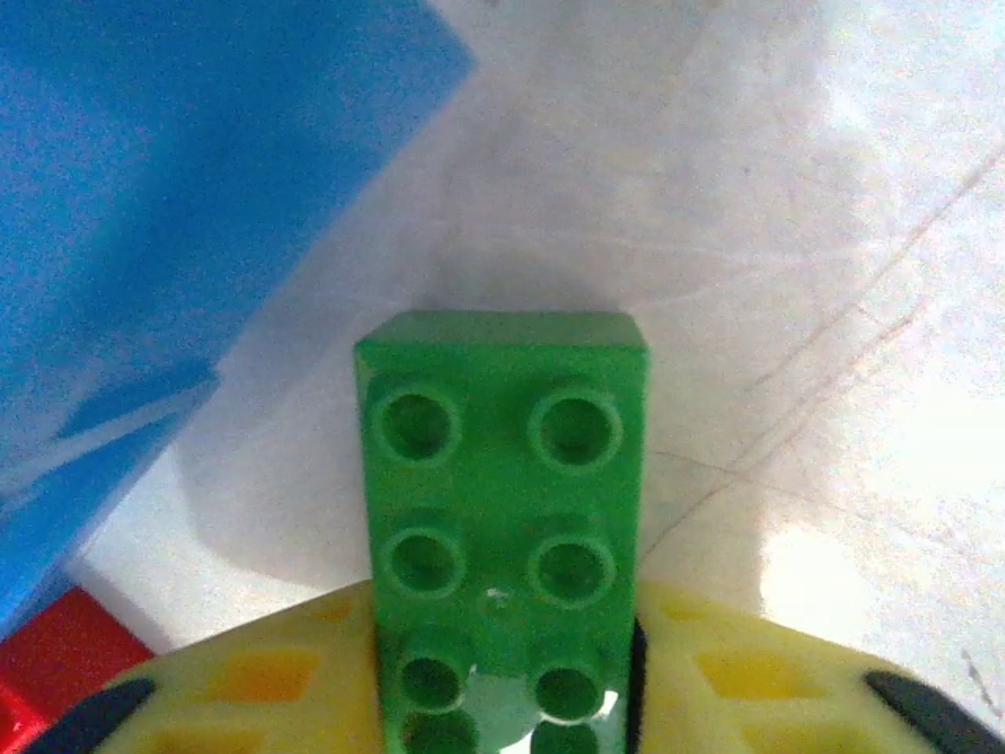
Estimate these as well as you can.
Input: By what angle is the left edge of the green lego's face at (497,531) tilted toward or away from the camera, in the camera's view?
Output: away by 3°
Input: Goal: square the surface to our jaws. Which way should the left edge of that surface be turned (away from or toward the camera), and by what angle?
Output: turn it toward the camera by 2°
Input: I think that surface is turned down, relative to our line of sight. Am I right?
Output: yep
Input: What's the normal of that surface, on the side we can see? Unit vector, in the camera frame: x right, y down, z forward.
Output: [-0.03, 0.27, -0.96]
